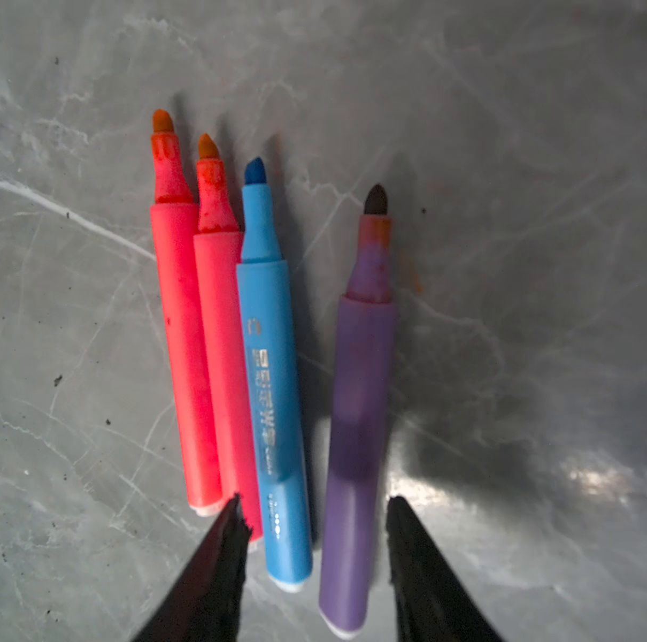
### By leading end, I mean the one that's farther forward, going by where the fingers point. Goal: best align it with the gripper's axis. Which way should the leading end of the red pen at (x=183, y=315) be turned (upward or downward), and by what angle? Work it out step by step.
Ends: upper (x=160, y=109); lower (x=206, y=516)
Axis, lower to upper (right, down, forward): (-0.07, -0.98, -0.17)
Fingers: (-0.04, -0.47, 0.88)
Result: turn it 71 degrees downward

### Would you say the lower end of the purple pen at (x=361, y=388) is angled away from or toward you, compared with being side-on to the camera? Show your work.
Ends: lower (x=340, y=638); upper (x=379, y=184)
Axis, upper to lower (right, down, forward): (-0.07, 0.97, 0.21)
Result: away from me

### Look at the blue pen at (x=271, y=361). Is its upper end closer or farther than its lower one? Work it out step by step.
Ends: upper (x=254, y=158); lower (x=293, y=592)
Axis, lower to upper (right, down, forward): (-0.07, -0.98, -0.17)
Result: closer

